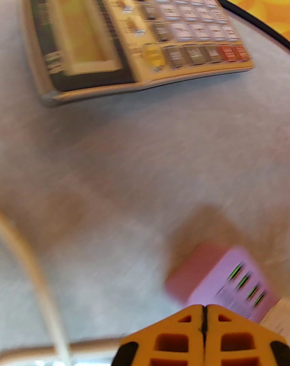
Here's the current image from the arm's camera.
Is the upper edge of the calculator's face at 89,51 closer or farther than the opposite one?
Farther
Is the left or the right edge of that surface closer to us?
The left edge
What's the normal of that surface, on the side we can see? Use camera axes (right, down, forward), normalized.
(0.59, -0.25, -0.77)
